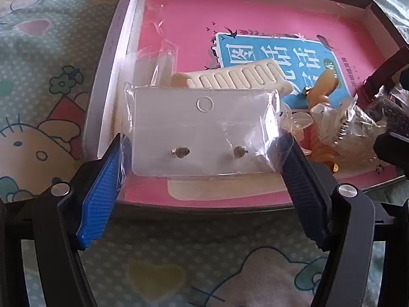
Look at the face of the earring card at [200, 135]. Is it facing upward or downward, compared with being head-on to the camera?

upward

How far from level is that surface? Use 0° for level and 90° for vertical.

14°

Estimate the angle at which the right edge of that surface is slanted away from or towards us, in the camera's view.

9° away from us

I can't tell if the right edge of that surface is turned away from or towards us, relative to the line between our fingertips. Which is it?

away from us

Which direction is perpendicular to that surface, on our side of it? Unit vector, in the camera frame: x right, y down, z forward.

[0.17, -0.16, -0.97]

